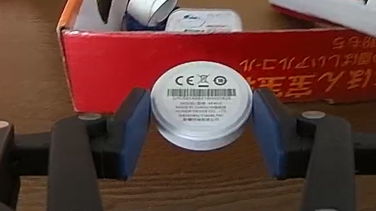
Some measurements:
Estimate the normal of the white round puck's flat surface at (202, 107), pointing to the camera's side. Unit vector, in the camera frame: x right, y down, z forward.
[-0.05, -0.65, -0.76]
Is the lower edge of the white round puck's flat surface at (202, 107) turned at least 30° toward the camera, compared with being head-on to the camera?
Yes
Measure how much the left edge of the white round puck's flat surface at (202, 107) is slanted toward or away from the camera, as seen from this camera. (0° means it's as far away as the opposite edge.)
2° away from the camera
